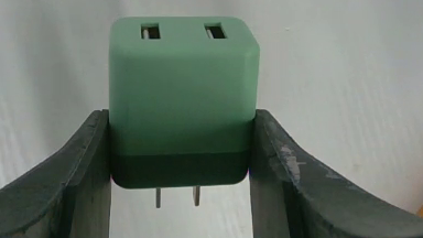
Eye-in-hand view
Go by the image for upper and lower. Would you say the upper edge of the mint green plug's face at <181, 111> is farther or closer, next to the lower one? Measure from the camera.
Closer
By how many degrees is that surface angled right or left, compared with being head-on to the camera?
4 deg right
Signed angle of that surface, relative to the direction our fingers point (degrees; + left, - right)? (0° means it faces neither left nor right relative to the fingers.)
-6
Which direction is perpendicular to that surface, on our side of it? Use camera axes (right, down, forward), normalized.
(0.13, 0.42, -0.90)
